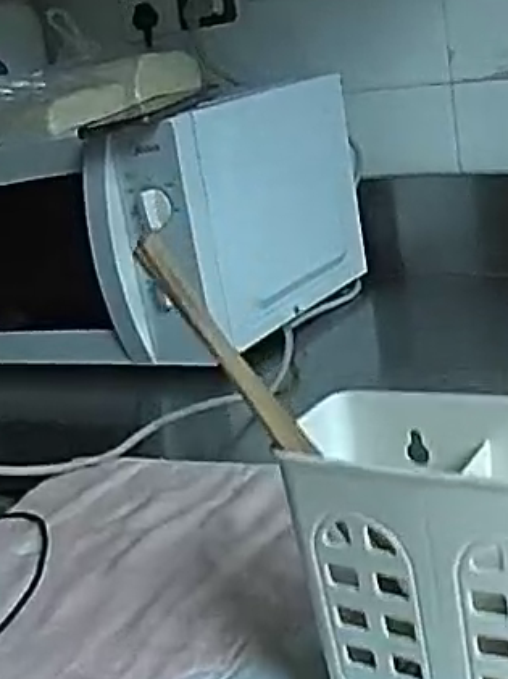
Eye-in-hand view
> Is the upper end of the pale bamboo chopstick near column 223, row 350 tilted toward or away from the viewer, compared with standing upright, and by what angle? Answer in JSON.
{"direction": "toward", "degrees": 6}
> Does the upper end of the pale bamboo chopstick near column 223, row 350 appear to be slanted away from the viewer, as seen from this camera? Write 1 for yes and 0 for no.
0
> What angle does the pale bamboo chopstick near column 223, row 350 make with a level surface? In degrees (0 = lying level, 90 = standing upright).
66 degrees
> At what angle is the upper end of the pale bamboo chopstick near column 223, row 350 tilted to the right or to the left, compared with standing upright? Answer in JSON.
{"direction": "left", "degrees": 23}
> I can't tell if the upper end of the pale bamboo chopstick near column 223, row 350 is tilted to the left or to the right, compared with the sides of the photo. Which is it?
left
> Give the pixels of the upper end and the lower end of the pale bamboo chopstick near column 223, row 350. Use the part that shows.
column 141, row 239 and column 306, row 460
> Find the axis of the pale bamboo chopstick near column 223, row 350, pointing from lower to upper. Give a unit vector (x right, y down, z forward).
(-0.55, -0.75, -0.37)
